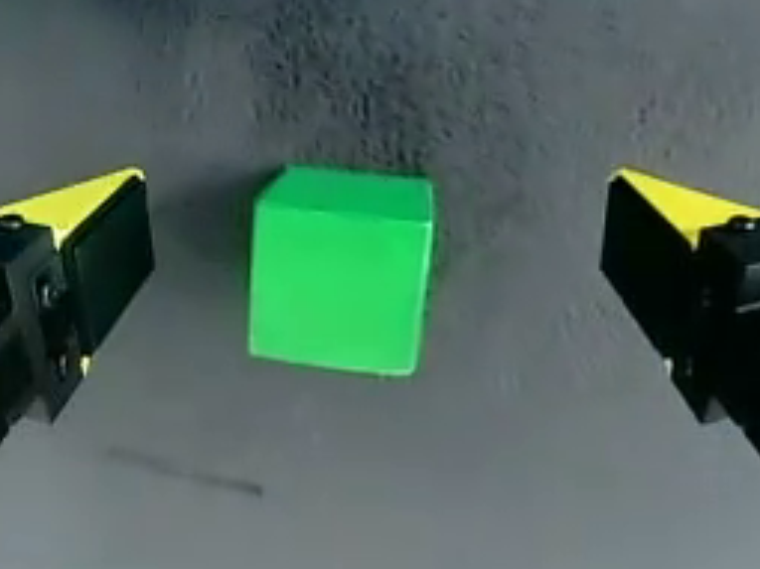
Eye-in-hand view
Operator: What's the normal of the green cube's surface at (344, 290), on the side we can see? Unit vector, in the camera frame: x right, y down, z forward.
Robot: x=-0.01, y=0.39, z=-0.92
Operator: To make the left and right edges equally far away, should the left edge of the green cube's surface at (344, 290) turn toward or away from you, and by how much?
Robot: Turn it toward me by 4 degrees
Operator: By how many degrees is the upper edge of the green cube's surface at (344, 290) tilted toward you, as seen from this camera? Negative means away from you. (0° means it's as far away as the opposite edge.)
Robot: 24
